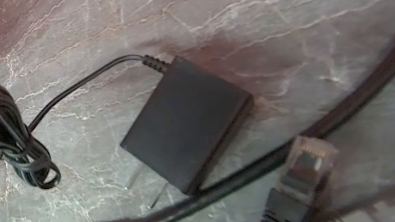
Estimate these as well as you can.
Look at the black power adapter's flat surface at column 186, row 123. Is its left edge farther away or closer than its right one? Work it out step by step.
Normal (right, down, forward): (-0.20, -0.19, -0.96)
Result: Farther away
